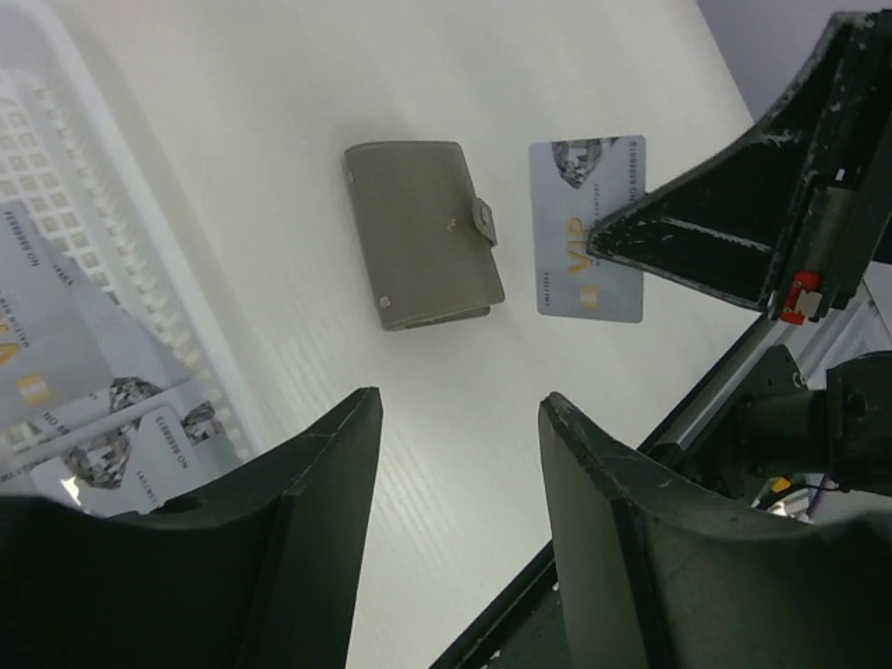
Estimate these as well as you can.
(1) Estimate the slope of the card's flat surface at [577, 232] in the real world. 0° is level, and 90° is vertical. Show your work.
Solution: Normal (right, down, forward): x=-0.55, y=0.32, z=-0.77
Up: x=0.49, y=-0.18, z=-0.85
Result: 71°
